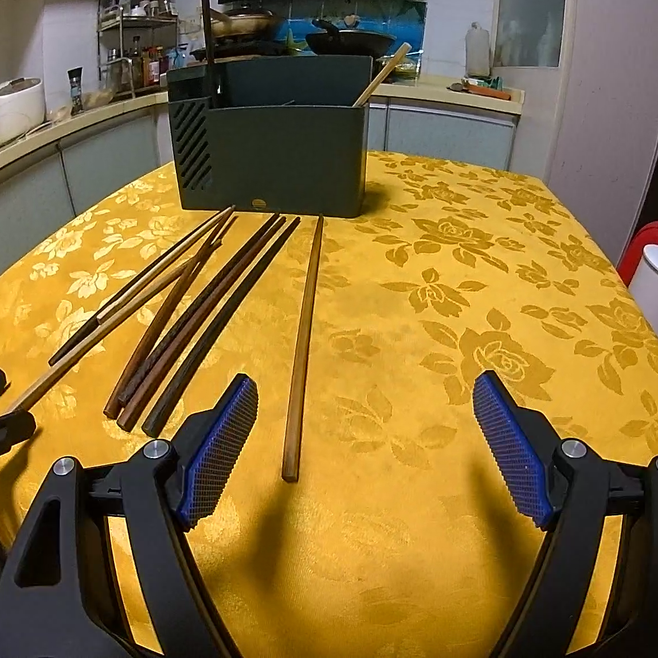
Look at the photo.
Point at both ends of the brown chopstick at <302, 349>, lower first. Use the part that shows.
<289, 482> and <321, 216>

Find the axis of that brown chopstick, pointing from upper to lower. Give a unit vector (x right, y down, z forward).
x=-0.04, y=0.67, z=-0.74

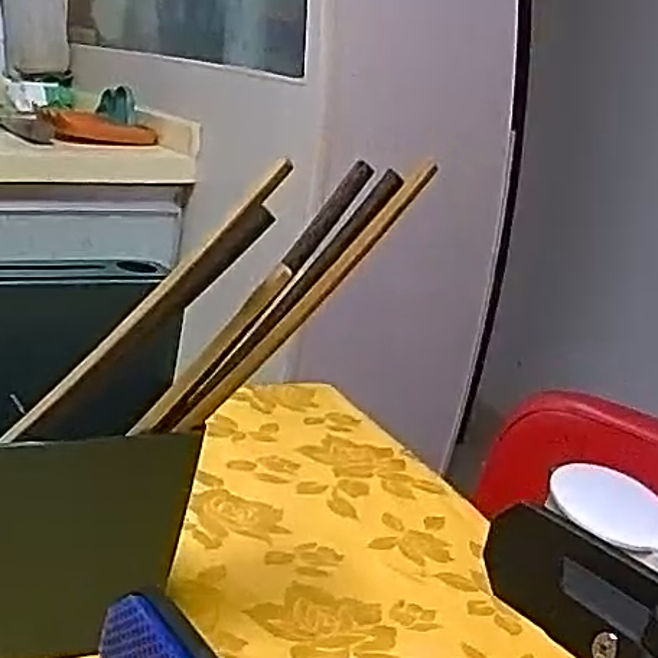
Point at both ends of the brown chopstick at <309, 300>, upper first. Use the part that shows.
<432, 161> and <175, 433>

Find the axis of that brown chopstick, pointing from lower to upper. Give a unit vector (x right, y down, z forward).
x=0.73, y=-0.69, z=0.00

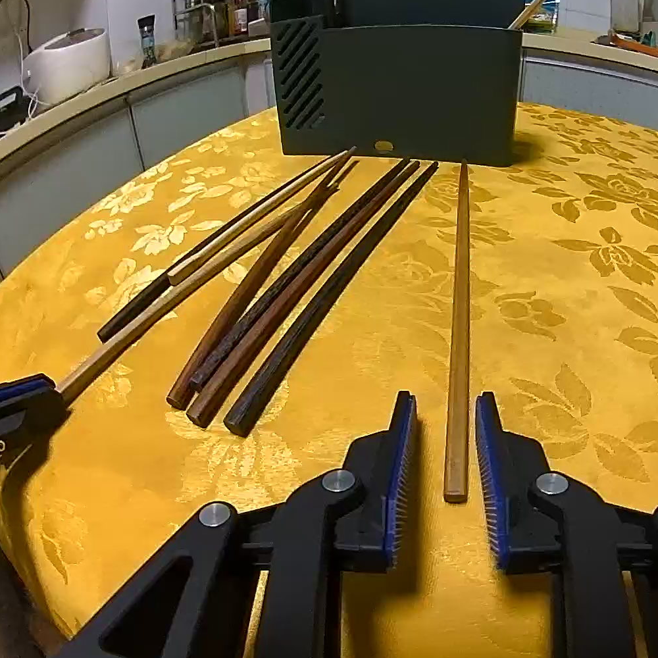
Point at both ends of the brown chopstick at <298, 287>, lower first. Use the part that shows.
<193, 422> and <417, 161>

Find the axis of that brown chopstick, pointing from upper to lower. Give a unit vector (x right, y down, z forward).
x=-0.45, y=0.65, z=-0.61

